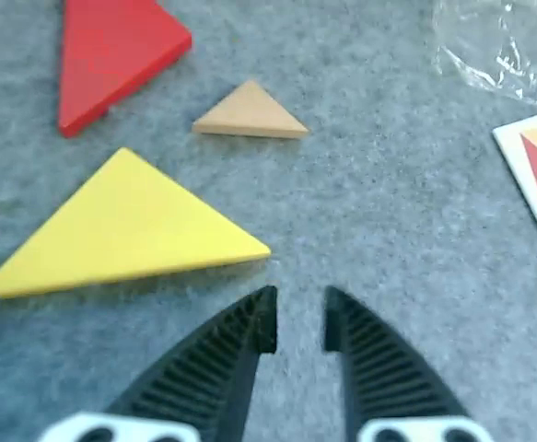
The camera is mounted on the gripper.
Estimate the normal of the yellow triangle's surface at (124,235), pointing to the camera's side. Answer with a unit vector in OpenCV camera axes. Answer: [0.19, -0.31, -0.93]
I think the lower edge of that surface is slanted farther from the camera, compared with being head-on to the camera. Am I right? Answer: no
